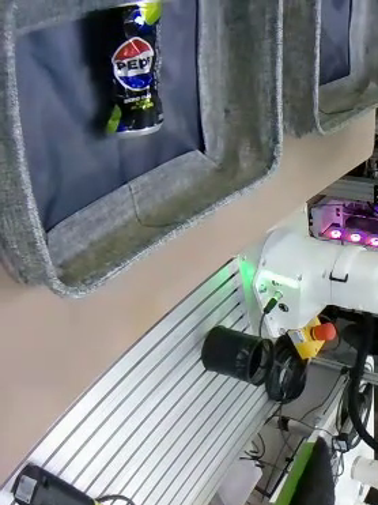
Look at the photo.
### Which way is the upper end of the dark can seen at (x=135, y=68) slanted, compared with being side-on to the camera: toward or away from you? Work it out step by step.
Ends: upper (x=137, y=2); lower (x=137, y=135)
Axis, lower to upper (right, down, forward): [-0.11, -0.86, -0.50]
Result: Toward

